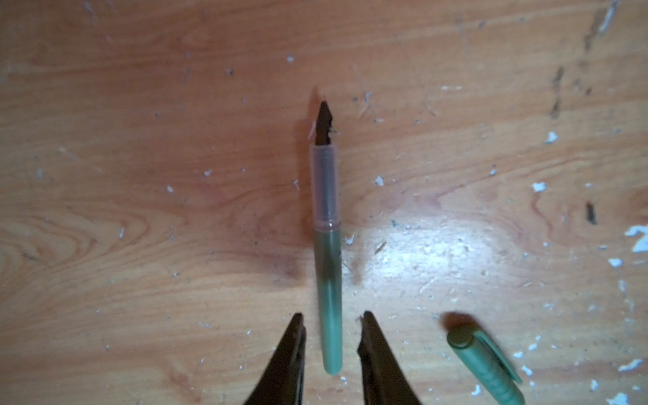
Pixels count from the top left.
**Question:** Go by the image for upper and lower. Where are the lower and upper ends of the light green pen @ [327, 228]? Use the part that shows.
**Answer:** [334, 374] and [321, 101]

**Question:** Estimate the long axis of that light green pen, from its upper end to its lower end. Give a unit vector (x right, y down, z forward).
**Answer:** (0.05, 0.94, 0.34)

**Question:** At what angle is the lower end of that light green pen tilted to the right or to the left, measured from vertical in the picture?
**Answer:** 3 degrees to the right

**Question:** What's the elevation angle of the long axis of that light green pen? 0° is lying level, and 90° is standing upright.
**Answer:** 2 degrees

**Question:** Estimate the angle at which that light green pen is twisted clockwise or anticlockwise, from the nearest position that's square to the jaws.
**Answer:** 2 degrees anticlockwise

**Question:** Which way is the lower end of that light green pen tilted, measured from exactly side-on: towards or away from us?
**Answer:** away from us

